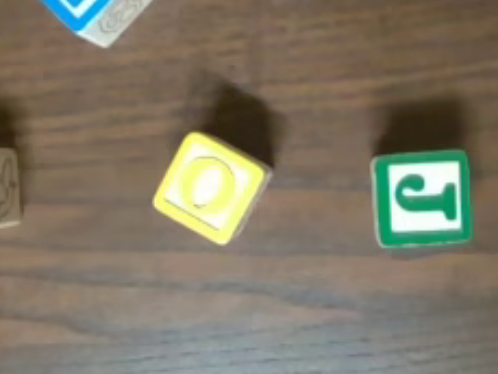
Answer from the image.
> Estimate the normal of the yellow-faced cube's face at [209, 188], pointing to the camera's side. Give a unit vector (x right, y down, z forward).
[-0.13, 0.03, -0.99]
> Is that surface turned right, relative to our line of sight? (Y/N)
N
